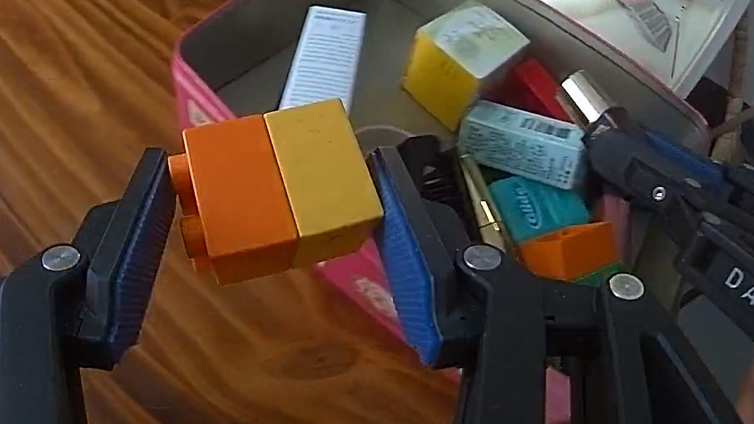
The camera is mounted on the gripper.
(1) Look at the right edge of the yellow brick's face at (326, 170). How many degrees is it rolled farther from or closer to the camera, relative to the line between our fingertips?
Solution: 0°.
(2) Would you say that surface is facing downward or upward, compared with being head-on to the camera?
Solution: Upward.
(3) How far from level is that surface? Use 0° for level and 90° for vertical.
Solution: 7°.
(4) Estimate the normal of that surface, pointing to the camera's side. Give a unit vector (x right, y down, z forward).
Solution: [0.20, -0.35, -0.92]
